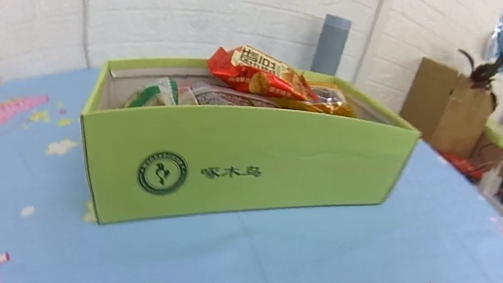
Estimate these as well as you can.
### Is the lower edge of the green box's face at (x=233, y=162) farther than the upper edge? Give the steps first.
Normal (right, down, forward): [0.31, 0.46, -0.83]
Result: Yes.

